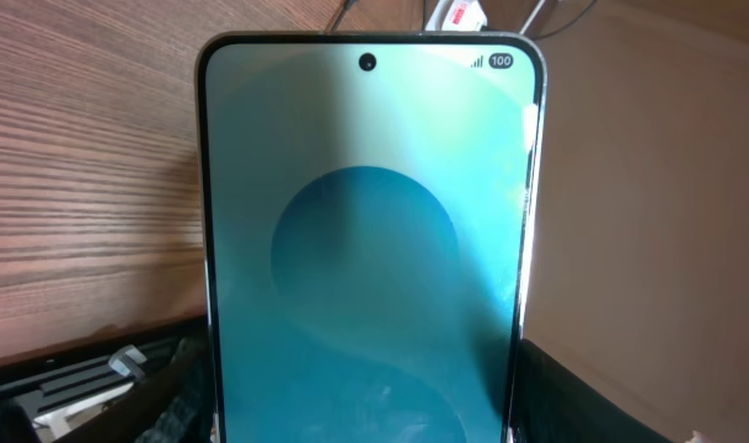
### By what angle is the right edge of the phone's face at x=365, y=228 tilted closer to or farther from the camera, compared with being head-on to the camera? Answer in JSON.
{"direction": "none", "degrees": 0}

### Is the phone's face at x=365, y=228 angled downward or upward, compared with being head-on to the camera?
Down

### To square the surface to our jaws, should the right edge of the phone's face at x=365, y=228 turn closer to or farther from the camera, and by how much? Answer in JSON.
{"turn": "none", "degrees": 0}

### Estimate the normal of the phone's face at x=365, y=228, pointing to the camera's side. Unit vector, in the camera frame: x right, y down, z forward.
(0.02, 0.20, -0.98)

